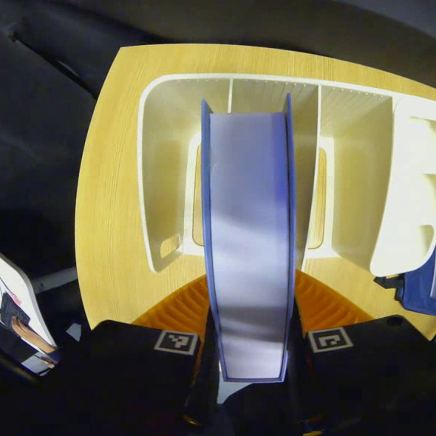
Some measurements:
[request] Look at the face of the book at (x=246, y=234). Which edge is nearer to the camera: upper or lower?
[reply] Upper
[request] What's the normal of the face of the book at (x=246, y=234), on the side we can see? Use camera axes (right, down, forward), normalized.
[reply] x=-0.14, y=0.12, z=-0.98
